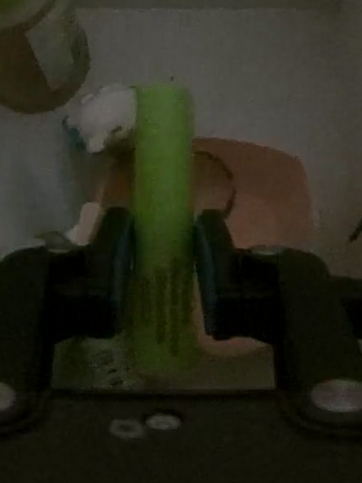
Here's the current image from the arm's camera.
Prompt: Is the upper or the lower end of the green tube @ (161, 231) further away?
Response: upper

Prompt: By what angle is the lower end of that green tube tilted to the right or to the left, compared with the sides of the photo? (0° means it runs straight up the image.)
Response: 0°

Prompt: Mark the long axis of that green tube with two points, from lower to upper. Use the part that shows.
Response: (161, 377) and (162, 84)

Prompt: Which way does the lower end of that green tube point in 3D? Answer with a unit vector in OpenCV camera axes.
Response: [0.01, 0.95, -0.31]

